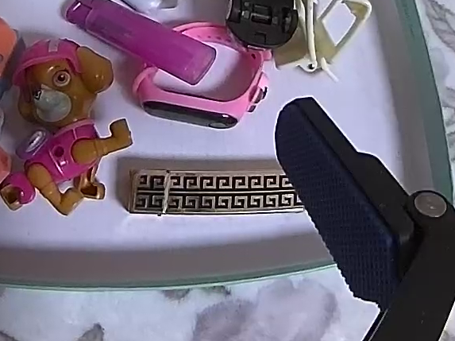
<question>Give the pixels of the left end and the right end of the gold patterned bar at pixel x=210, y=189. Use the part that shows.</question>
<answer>x=116, y=187 and x=304, y=185</answer>
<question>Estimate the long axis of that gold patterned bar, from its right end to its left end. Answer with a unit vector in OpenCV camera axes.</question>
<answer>x=-0.98, y=-0.01, z=-0.21</answer>
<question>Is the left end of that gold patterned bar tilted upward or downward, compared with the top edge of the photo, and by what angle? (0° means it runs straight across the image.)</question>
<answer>Downward by 1 degree.</answer>
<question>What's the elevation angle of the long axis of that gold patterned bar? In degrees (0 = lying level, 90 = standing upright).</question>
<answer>1 degree.</answer>
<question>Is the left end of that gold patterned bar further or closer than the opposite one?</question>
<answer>Closer.</answer>
